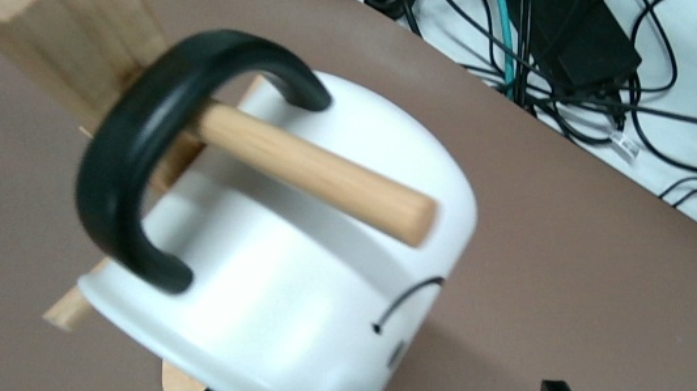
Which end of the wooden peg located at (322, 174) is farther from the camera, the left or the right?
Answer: left
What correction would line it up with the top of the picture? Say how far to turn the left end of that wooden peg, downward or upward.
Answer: turn it 26 degrees down
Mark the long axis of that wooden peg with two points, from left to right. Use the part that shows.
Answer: (201, 114) and (432, 228)
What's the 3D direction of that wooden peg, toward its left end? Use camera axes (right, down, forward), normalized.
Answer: x=-0.76, y=-0.38, z=0.52
